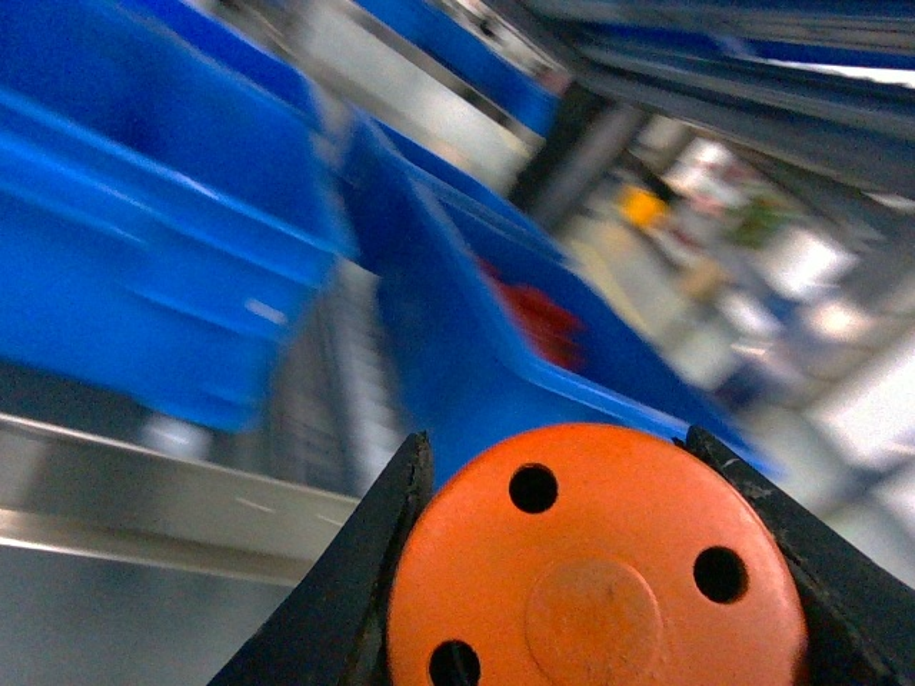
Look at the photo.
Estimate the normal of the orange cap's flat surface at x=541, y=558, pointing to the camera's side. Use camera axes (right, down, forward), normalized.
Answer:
(-0.14, -0.36, -0.92)
